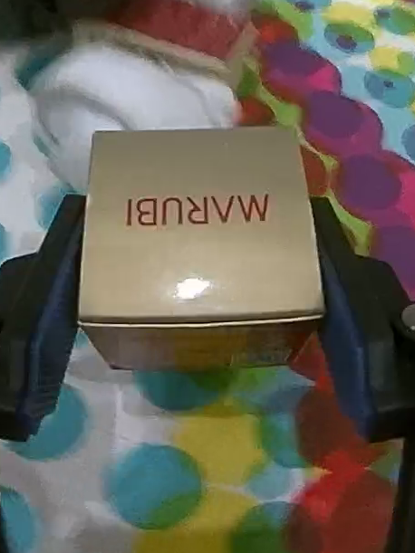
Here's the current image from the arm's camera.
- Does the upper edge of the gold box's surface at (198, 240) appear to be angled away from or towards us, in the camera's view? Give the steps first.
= Normal (right, down, forward): (0.00, -0.33, -0.94)
Result: away from us
